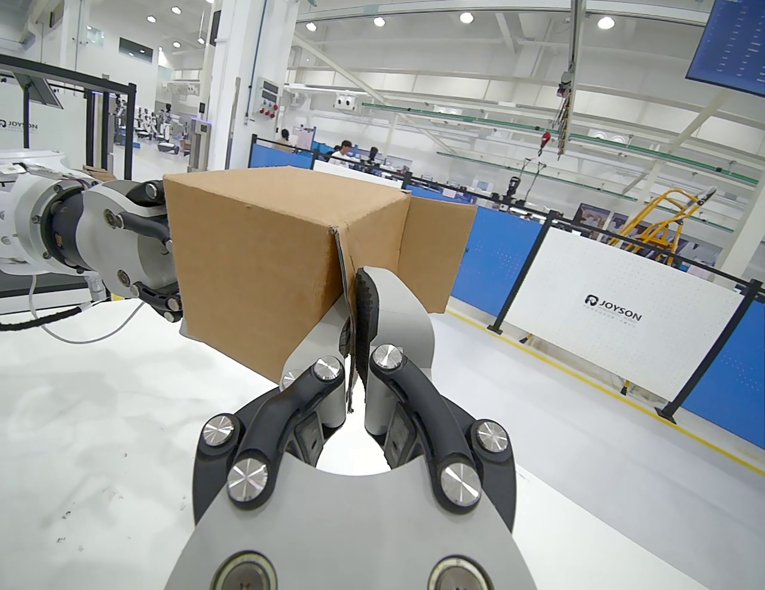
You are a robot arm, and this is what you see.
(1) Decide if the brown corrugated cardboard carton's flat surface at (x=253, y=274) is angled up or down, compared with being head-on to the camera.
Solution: down
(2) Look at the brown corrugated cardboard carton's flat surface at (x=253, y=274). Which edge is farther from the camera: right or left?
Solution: the left edge
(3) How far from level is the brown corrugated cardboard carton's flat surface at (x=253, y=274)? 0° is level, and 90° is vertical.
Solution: 83°
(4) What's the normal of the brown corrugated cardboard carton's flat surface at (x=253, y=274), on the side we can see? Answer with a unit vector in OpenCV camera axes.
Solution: (-0.32, 0.38, -0.87)
